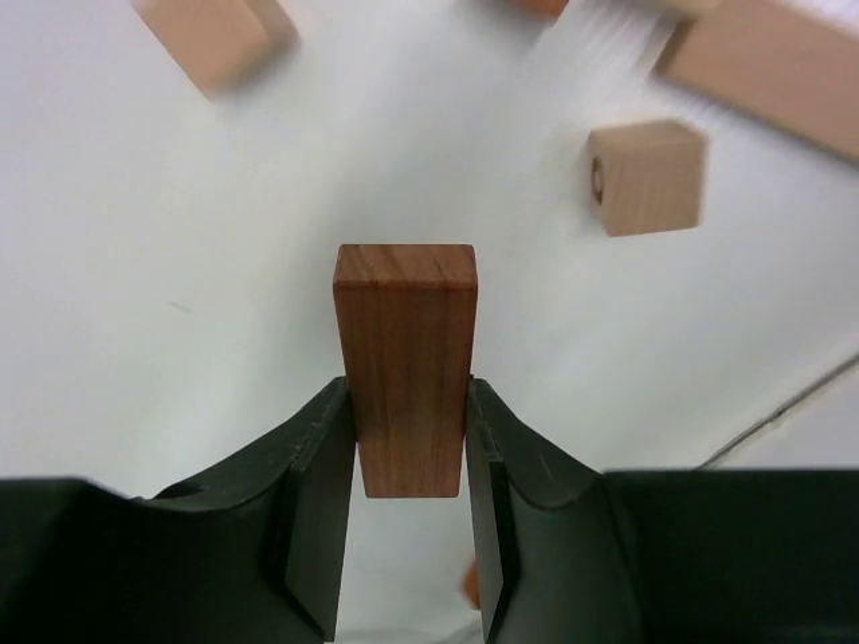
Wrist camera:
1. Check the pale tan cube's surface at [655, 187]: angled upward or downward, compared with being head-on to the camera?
Downward
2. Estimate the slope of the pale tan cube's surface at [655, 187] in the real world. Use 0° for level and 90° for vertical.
1°
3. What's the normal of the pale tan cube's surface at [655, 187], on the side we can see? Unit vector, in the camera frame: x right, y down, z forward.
x=-0.09, y=0.51, z=-0.86
